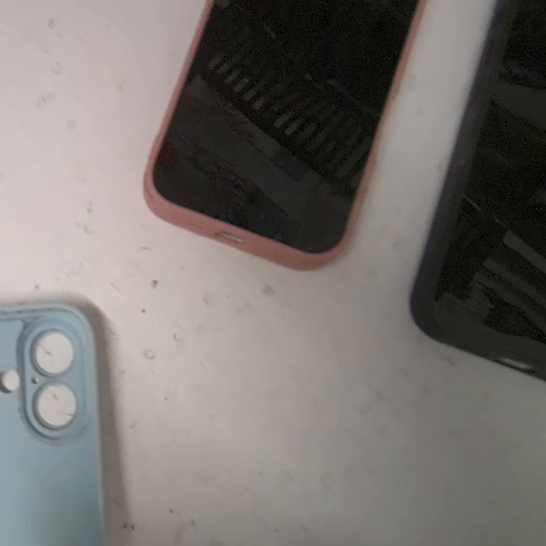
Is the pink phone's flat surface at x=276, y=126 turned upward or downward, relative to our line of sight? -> Up.
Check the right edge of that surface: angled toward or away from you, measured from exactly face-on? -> Away.
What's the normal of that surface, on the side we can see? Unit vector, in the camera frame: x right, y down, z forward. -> [0.36, -0.34, -0.87]
